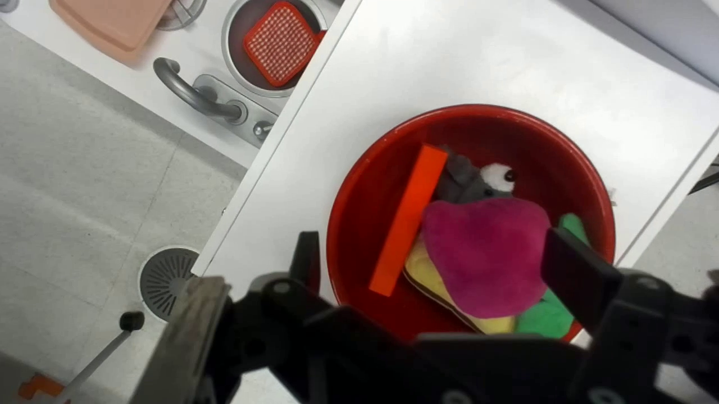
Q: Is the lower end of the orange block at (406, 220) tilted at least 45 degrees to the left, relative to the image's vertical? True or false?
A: false
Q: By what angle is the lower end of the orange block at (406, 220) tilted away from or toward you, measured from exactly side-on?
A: 17 degrees away
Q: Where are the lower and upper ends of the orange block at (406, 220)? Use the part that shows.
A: (378, 293) and (434, 147)
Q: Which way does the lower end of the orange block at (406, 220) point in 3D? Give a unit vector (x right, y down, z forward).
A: x=-0.31, y=0.91, z=0.28
